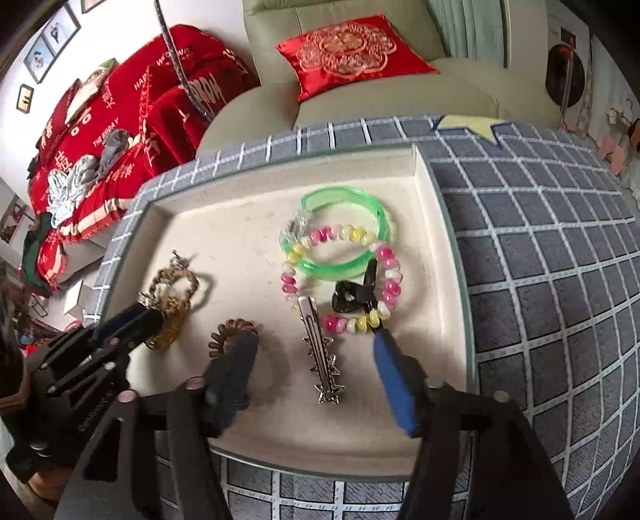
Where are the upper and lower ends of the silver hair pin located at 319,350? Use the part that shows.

305,295 and 334,404

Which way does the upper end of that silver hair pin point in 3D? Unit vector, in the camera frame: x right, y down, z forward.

(-0.26, -0.92, 0.28)

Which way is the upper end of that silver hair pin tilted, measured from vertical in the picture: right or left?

left

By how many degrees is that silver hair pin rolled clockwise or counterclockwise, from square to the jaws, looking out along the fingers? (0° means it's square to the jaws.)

17° counterclockwise

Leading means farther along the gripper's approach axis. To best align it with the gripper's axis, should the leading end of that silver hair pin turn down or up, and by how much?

turn it 61° down

